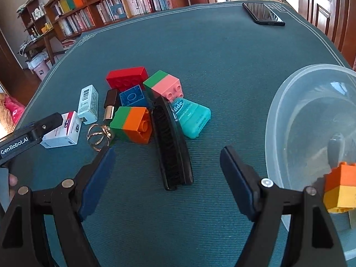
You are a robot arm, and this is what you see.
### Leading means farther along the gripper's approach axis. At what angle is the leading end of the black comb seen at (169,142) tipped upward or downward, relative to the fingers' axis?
Upward by 39 degrees

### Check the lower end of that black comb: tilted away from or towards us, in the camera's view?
Towards us

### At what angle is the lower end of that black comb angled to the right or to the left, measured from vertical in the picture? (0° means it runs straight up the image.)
To the right by 13 degrees

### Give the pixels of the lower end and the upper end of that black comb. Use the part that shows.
(180,188) and (158,96)

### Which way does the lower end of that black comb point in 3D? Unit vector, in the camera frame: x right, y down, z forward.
[0.24, 0.87, -0.43]

